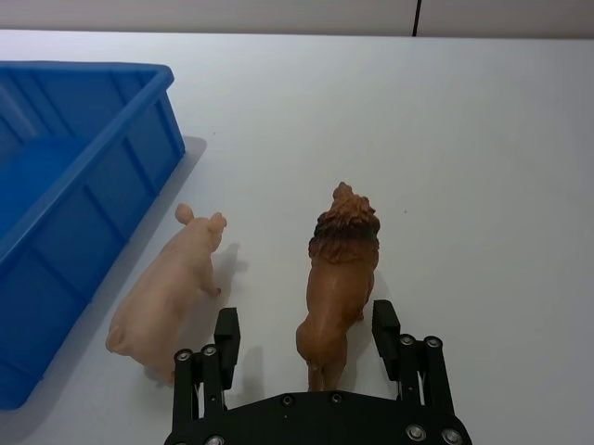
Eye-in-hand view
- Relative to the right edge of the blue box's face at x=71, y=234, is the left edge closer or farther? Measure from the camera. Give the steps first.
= Normal (right, down, forward): (0.98, 0.17, -0.11)
Result: closer
